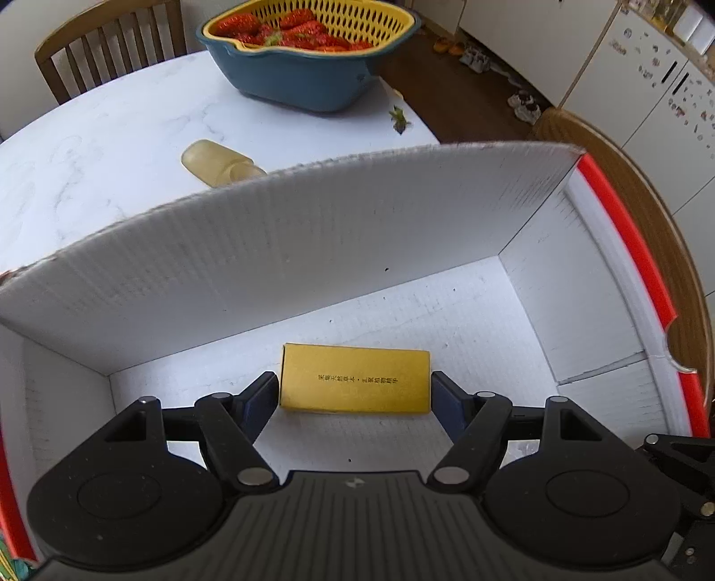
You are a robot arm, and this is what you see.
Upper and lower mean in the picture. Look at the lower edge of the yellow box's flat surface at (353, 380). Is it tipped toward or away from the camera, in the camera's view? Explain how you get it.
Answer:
Normal (right, down, forward): (0.12, -0.40, -0.91)
Result: toward
